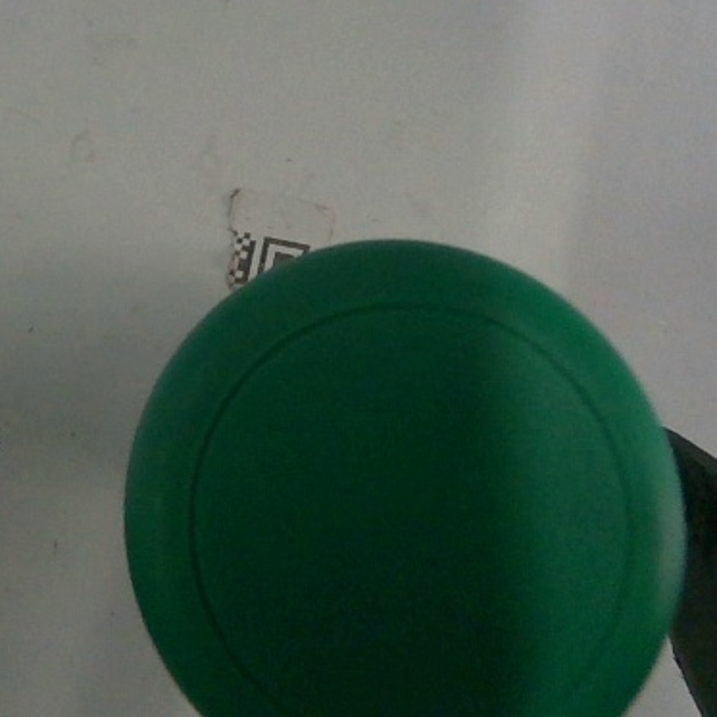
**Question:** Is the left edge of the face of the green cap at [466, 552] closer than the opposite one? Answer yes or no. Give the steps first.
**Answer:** Normal (right, down, forward): (0.17, 0.03, -0.98)
Result: yes

